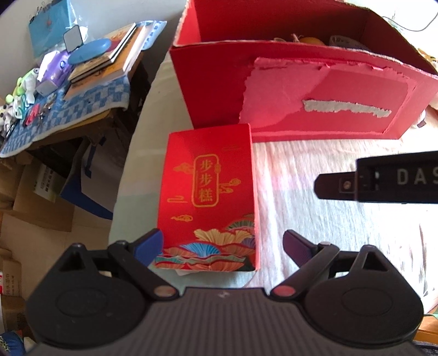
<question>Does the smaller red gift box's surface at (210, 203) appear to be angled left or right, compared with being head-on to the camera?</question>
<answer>Left</answer>
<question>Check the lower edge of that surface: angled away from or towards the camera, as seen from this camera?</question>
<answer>Towards the camera</answer>
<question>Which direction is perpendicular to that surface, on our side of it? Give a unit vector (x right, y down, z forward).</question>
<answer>(-0.13, -0.39, -0.91)</answer>
